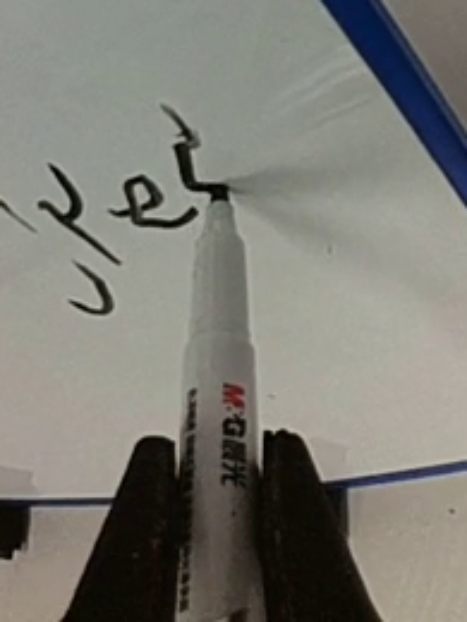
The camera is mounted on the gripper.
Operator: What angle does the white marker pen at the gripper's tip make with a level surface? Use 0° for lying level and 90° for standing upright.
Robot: 28 degrees
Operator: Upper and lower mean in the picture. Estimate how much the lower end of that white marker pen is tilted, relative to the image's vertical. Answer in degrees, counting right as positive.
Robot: -1
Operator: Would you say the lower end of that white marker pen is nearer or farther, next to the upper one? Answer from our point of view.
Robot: Nearer
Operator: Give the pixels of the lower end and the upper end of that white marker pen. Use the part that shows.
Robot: [214, 621] and [222, 194]
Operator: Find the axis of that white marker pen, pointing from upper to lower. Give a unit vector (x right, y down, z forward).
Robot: [0.00, 0.63, -0.78]
